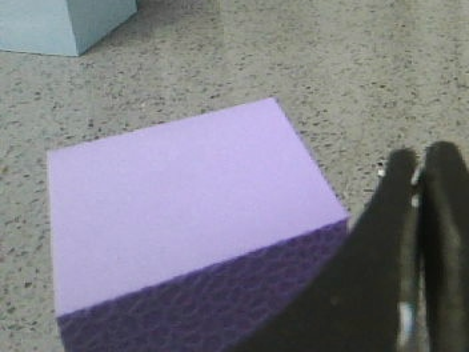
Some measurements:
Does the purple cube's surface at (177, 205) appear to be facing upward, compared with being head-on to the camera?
yes

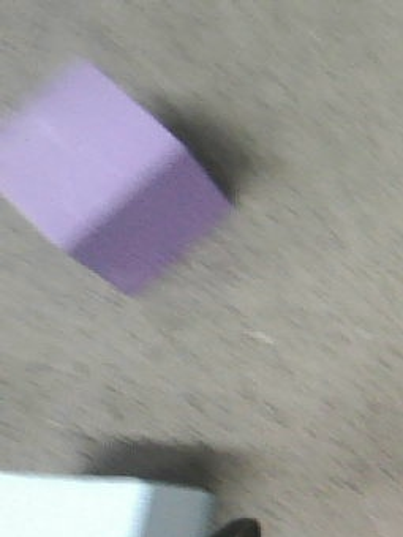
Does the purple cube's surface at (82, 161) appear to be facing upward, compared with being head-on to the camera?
yes

